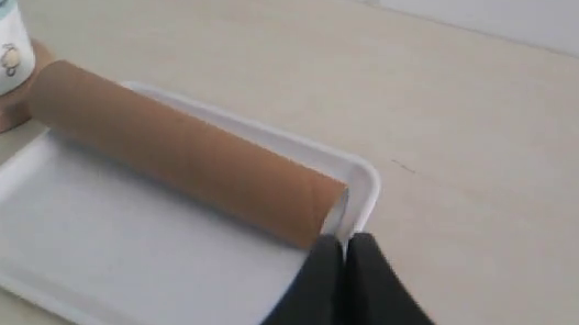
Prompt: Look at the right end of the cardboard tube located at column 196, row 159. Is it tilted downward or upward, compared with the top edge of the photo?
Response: Downward

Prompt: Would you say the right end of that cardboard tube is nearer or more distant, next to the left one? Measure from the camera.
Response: Nearer

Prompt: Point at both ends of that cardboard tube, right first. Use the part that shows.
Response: column 337, row 226 and column 32, row 82

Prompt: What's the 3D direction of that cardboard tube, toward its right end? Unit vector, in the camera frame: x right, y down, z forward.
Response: [0.86, 0.40, -0.32]

